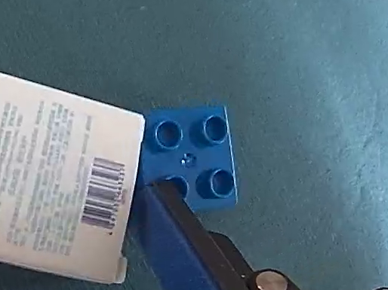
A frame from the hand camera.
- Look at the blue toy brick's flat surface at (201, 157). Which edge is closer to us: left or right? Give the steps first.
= Normal (right, down, forward): (0.51, -0.17, -0.84)
Result: the left edge
